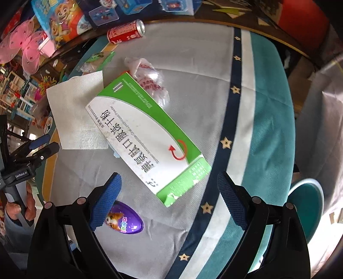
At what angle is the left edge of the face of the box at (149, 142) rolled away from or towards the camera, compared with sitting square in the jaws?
towards by 2°
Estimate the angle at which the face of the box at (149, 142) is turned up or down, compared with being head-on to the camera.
up by 2°
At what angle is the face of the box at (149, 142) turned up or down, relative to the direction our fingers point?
up by 19°
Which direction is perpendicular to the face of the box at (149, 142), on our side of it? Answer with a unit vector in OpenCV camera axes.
(0.05, -0.06, -1.00)
